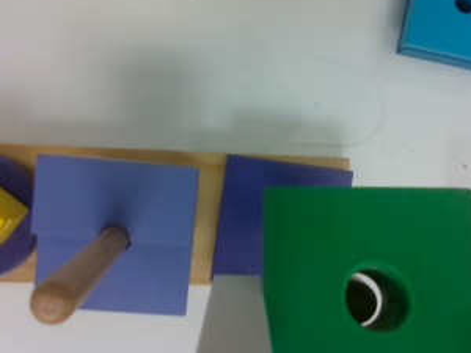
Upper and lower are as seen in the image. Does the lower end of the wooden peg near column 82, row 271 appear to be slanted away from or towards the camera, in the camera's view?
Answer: towards the camera
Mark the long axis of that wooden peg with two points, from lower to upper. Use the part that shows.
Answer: column 38, row 319 and column 123, row 228
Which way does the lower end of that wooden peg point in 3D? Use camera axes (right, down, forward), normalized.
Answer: (0.03, 0.10, -0.99)
